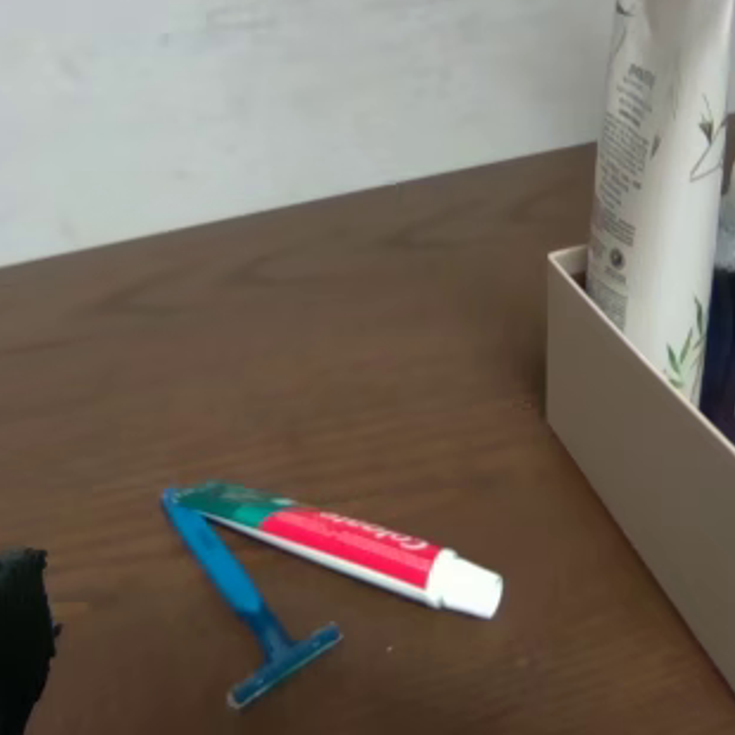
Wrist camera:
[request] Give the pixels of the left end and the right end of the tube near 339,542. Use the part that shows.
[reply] 180,484 and 499,601
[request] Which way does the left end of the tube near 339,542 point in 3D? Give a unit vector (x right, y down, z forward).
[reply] (-0.85, -0.20, 0.48)
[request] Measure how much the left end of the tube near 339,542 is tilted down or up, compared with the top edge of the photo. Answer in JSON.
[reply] {"direction": "up", "degrees": 20}
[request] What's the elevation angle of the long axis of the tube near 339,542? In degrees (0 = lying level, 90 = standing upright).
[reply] 1 degree.
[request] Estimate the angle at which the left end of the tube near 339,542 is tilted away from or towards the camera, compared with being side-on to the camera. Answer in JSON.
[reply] {"direction": "away", "degrees": 28}
